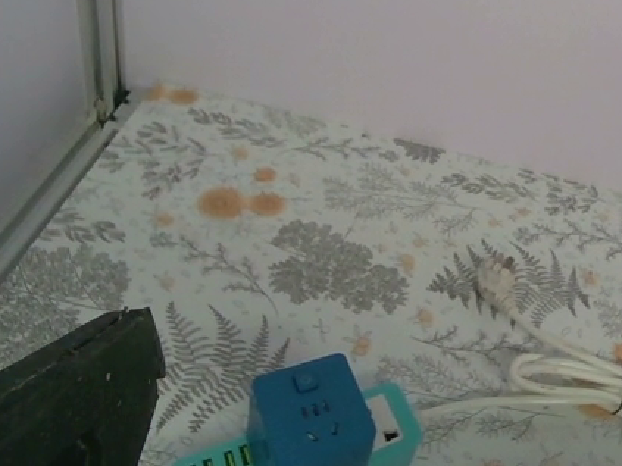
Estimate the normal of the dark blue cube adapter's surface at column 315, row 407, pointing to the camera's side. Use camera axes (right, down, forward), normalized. (0.09, -0.68, -0.72)
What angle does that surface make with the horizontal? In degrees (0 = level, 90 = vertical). 3°
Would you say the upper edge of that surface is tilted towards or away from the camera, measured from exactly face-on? away
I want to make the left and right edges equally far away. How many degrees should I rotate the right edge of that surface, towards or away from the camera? turn it 6° towards the camera
